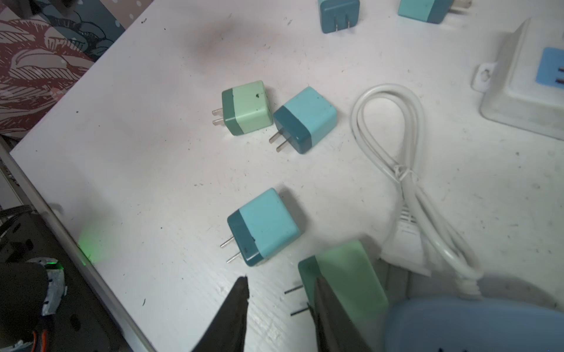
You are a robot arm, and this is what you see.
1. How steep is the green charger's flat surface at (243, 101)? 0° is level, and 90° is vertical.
3°
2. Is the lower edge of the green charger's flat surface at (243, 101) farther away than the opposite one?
no
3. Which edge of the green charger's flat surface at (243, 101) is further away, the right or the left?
left
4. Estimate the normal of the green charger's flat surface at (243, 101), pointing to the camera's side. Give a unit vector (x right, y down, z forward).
x=-0.16, y=-0.34, z=-0.93
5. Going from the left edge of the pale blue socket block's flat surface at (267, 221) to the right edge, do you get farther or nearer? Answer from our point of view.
nearer
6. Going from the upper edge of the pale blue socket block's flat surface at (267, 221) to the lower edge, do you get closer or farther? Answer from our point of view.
closer
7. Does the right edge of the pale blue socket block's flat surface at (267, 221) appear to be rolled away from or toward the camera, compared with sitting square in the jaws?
toward
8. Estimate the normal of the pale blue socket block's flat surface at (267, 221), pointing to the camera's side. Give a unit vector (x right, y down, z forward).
x=-0.15, y=-0.37, z=-0.92
